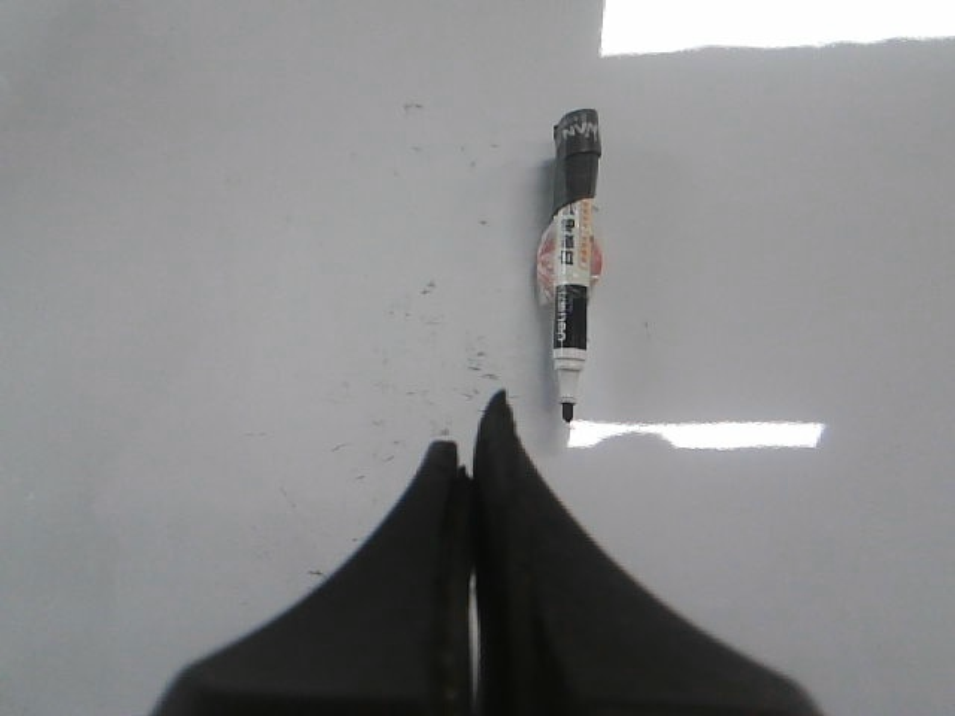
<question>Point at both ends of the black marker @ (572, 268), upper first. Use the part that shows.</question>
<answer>(579, 109) and (566, 421)</answer>
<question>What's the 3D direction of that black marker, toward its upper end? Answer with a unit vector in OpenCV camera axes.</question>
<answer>x=0.06, y=-0.99, z=0.13</answer>
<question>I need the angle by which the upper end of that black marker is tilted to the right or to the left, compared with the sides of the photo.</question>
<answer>2° to the right</answer>
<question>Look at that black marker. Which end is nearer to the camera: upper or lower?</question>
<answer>the lower end</answer>
